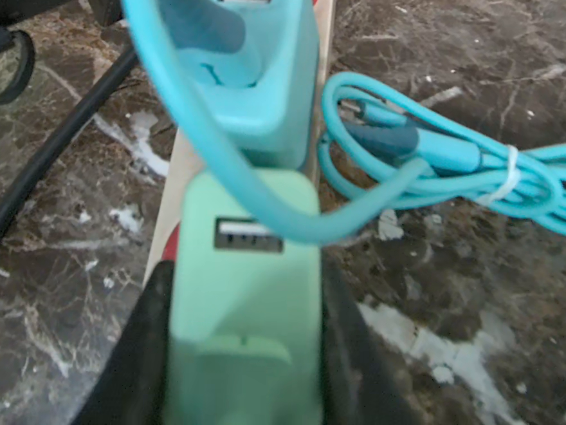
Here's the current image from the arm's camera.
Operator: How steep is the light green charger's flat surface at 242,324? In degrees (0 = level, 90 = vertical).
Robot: 8 deg
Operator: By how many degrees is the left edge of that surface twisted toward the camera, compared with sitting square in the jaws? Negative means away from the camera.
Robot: -1
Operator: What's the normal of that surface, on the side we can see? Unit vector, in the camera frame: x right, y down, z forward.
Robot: [0.07, 0.02, -1.00]
